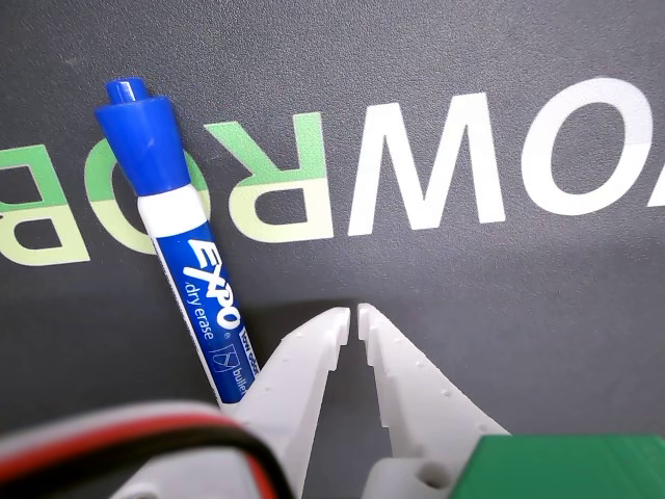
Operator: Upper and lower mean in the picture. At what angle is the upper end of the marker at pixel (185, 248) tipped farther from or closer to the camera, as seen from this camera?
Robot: 19° closer
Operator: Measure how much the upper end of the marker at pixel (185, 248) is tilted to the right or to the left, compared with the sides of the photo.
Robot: 21° left
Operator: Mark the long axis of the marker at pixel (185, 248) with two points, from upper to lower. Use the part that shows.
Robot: (119, 78) and (243, 398)
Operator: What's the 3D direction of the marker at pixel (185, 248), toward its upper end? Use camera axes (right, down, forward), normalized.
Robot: x=-0.20, y=-0.91, z=-0.37
